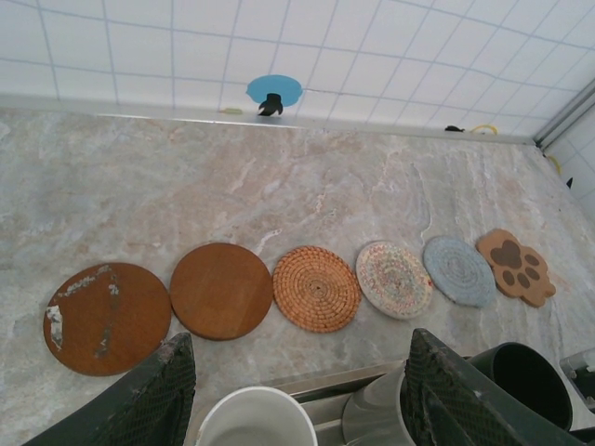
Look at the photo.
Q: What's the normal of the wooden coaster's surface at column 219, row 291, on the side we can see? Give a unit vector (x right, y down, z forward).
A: [0.27, -0.56, -0.78]
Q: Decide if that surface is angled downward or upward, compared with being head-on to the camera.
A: up
